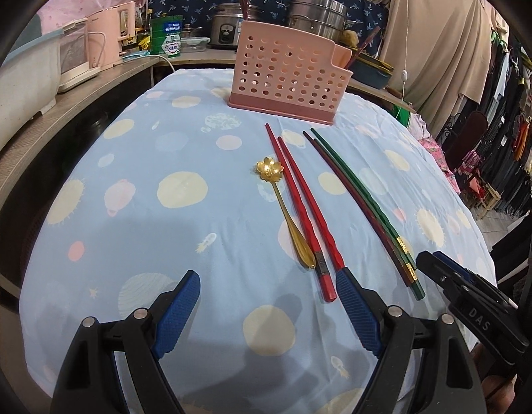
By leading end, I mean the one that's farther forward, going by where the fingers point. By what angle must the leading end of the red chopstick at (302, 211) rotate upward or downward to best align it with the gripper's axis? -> Turn it down by 38°.
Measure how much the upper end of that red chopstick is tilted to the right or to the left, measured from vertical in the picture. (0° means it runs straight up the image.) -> Left by 21°.
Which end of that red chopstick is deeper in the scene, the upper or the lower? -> Upper.
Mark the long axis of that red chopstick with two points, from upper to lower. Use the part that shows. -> (266, 123) and (332, 301)
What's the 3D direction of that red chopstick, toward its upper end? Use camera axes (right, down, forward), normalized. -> x=-0.19, y=-0.77, z=0.61
